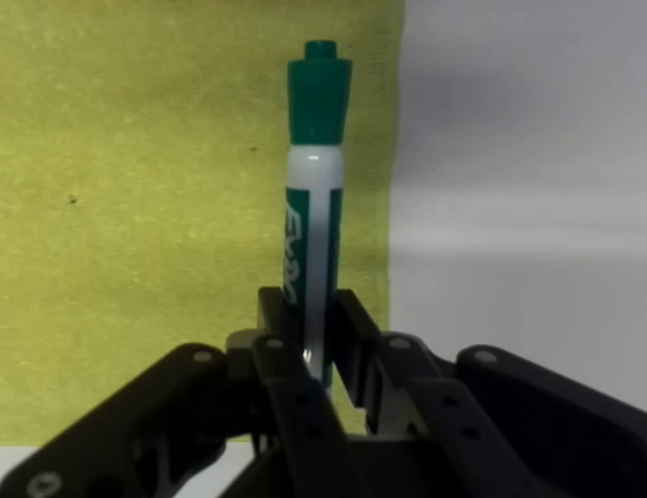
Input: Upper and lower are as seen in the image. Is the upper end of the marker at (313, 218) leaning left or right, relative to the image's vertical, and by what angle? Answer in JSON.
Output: {"direction": "right", "degrees": 1}
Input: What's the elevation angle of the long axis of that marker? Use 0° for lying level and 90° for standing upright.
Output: 7°
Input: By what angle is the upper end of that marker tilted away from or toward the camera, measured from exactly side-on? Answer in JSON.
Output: {"direction": "toward", "degrees": 5}
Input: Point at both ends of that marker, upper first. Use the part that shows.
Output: (317, 40) and (309, 387)
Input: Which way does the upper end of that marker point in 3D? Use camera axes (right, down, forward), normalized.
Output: x=0.02, y=-0.99, z=-0.14
